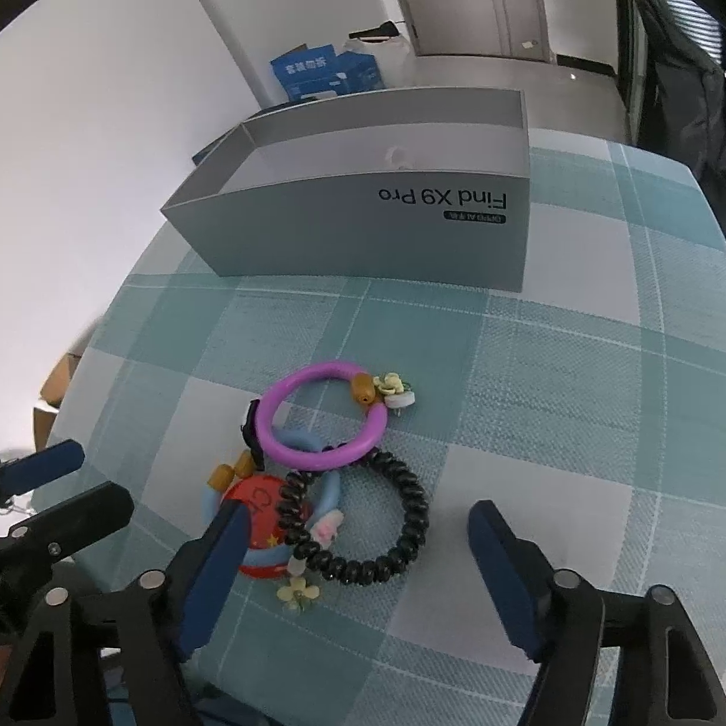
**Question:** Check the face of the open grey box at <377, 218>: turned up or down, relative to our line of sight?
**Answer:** Down.

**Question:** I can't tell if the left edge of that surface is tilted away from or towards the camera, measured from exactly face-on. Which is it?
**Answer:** Away.

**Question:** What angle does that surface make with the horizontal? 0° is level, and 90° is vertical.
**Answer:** 90 degrees.

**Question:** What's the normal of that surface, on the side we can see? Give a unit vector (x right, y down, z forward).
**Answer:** [-0.29, 0.87, -0.39]

